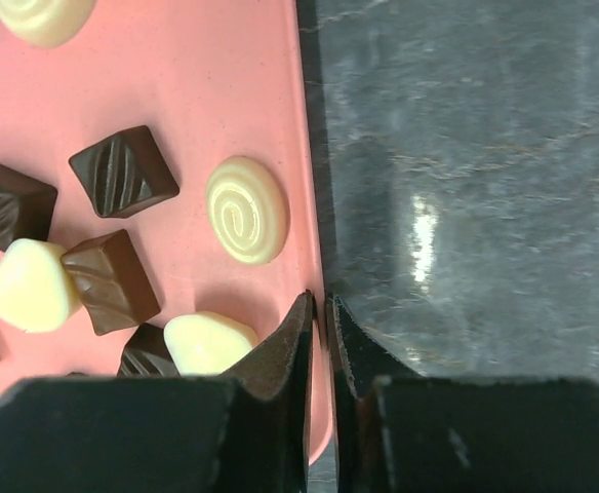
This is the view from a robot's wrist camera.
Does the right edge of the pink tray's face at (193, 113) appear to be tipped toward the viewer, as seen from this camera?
Yes
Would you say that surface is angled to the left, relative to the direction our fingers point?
Yes
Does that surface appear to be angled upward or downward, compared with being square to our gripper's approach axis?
Up
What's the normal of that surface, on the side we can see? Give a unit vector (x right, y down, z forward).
[-0.24, 0.23, -0.94]
